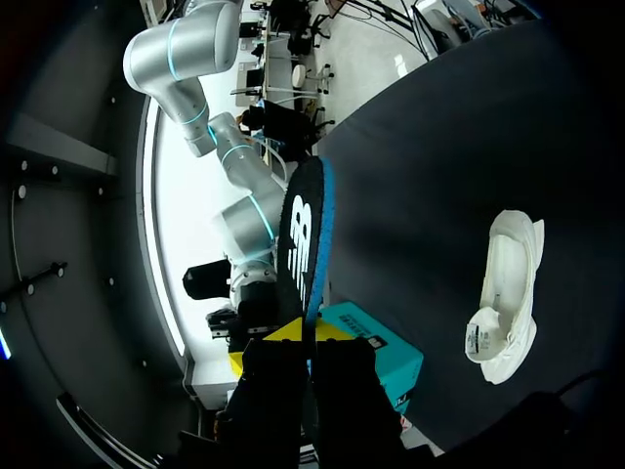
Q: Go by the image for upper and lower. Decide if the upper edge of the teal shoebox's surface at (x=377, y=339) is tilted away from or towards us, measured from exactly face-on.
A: away
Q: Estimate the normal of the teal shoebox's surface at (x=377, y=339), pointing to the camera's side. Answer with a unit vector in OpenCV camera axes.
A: x=-0.08, y=-0.99, z=-0.14
